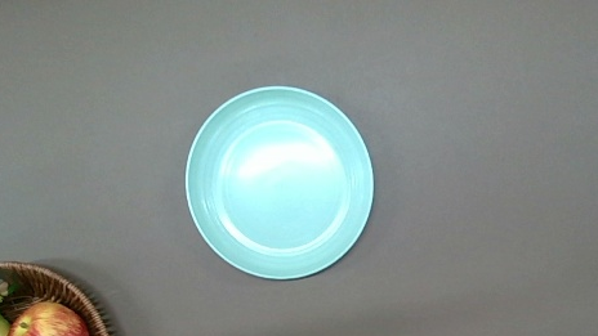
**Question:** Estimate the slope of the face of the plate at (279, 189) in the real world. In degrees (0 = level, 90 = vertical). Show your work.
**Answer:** Normal (right, down, forward): [-0.05, -0.10, -0.99]
Up: [-0.05, -0.09, -0.99]
Result: 1°

